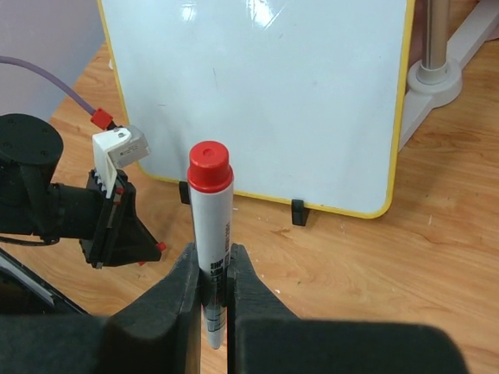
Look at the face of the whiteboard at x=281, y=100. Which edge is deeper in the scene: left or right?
the left edge

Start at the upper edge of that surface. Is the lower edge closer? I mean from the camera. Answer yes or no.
no

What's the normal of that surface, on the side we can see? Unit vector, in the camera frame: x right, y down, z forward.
[-0.48, 0.42, -0.77]

